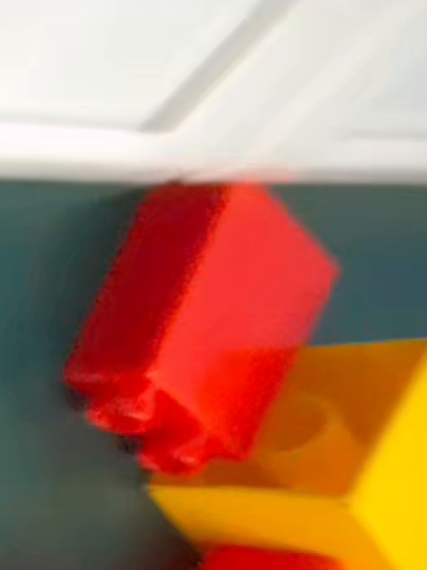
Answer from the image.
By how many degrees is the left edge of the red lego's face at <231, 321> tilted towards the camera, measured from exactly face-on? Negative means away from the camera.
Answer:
59
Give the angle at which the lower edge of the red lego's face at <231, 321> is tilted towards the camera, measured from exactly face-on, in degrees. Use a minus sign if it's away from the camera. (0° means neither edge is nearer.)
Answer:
-3
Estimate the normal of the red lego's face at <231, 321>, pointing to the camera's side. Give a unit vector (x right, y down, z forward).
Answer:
(0.85, 0.00, -0.53)
